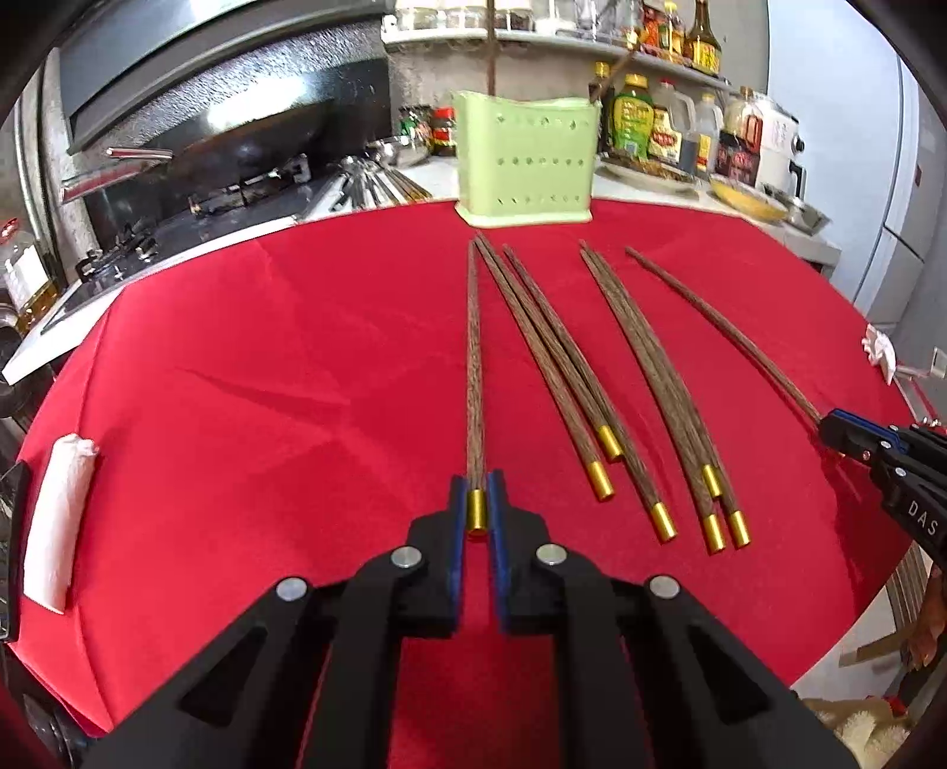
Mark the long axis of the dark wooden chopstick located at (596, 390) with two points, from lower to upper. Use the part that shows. (670, 540) and (506, 247)
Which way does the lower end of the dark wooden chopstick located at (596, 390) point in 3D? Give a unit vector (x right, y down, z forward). (0.20, 0.69, -0.69)
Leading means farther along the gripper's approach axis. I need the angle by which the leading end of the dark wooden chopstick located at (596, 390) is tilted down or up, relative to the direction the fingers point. 32° up
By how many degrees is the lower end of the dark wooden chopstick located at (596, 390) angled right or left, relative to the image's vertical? 29° right
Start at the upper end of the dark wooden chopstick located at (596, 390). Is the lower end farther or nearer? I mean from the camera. nearer
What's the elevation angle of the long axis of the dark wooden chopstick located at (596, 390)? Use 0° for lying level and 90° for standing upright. 0°
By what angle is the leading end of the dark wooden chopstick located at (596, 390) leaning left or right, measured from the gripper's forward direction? 13° left
